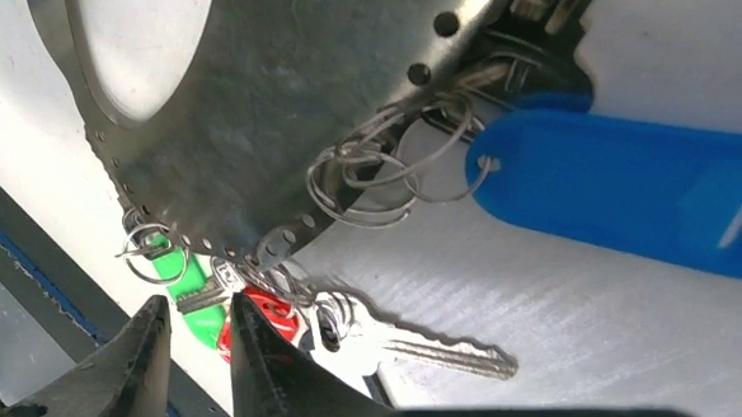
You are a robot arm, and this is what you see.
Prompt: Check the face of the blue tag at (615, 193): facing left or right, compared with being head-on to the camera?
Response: Left.

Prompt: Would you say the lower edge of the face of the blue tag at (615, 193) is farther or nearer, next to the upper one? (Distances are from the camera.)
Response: Farther.

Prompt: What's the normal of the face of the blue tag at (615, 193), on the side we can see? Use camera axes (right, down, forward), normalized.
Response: (-0.41, 0.51, -0.76)

